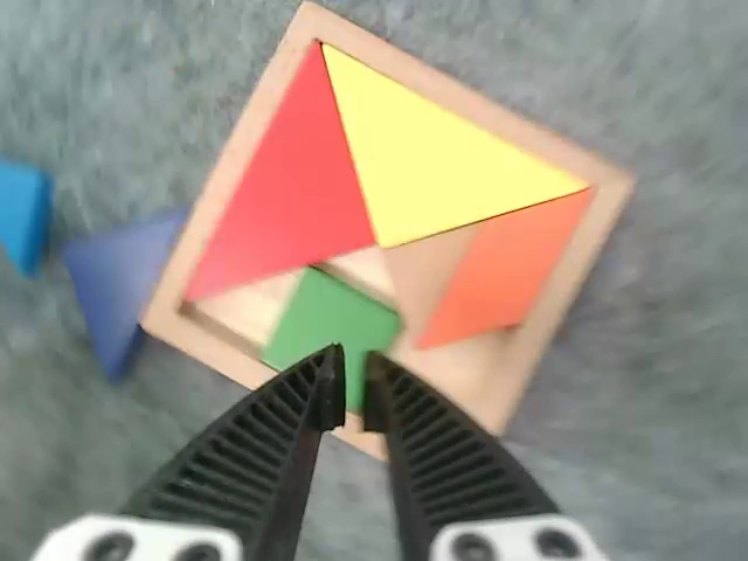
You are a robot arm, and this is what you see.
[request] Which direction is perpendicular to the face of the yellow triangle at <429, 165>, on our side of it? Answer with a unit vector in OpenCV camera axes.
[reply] x=-0.09, y=0.06, z=-0.99
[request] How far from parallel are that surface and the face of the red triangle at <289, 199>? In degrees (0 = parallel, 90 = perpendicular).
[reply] 1 degree.
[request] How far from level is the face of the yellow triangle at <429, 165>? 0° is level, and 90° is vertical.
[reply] 1 degree.
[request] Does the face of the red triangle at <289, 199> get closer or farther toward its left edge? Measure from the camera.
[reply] Farther.
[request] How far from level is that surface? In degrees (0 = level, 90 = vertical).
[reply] 1 degree.
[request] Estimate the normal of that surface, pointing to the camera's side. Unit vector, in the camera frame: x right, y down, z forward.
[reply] x=-0.08, y=0.06, z=-1.00
